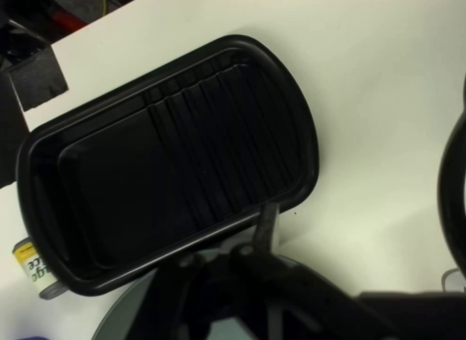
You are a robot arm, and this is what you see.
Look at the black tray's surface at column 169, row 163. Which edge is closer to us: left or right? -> right
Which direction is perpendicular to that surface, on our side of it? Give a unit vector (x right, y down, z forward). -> [-0.29, -0.06, -0.95]
